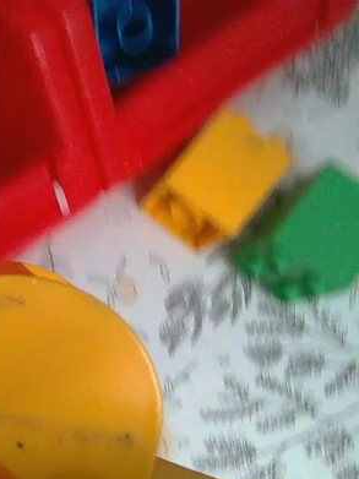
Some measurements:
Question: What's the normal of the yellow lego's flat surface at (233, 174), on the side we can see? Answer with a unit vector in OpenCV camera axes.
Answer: (0.36, -0.24, -0.90)

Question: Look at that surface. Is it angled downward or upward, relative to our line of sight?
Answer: upward

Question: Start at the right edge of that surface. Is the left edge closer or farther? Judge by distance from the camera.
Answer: closer

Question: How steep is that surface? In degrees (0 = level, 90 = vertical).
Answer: 0 degrees

